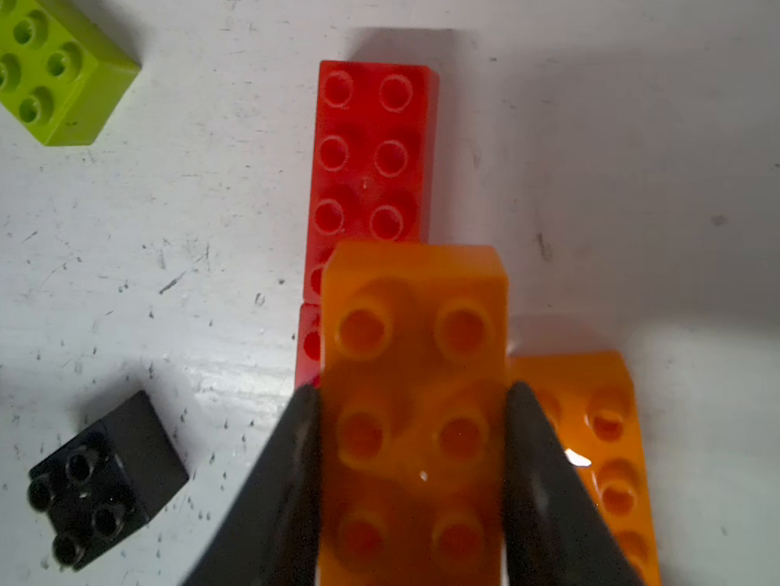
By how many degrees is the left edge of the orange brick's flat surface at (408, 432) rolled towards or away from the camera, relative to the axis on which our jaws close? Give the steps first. Normal (right, down, forward): [-0.03, 0.20, -0.98]
Line between the fingertips: [1.00, 0.02, -0.04]
Result: towards the camera by 1°
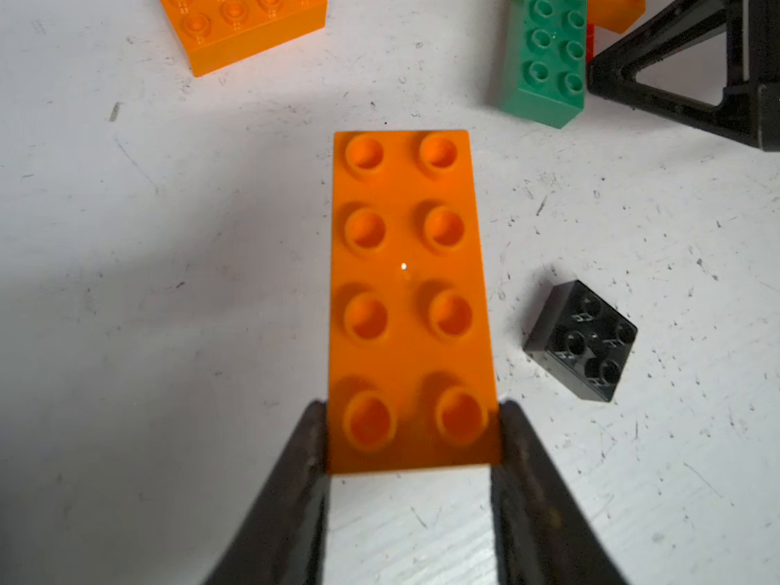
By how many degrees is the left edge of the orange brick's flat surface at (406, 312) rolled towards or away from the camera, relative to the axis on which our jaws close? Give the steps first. Normal (right, down, forward): [0.03, -0.17, -0.99]
Line between the fingertips: [1.00, 0.00, -0.04]
Result: towards the camera by 4°
